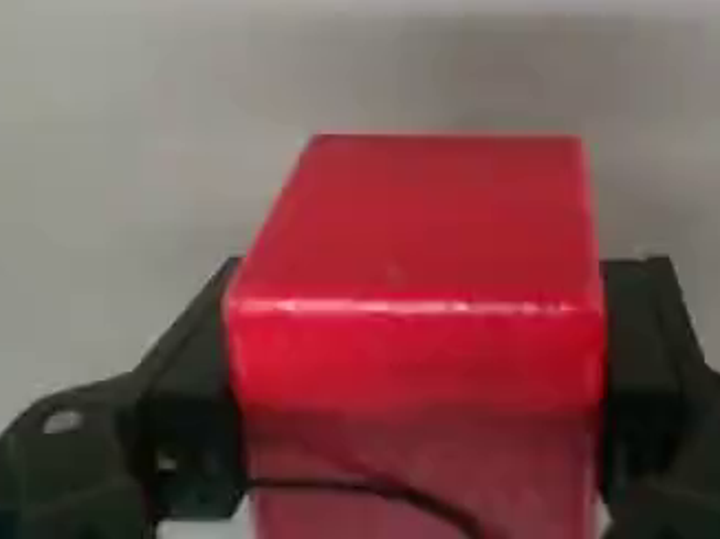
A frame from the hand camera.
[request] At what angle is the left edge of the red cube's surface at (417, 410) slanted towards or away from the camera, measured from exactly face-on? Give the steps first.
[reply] Normal (right, down, forward): x=-0.16, y=0.54, z=-0.83
Result: away from the camera by 8 degrees
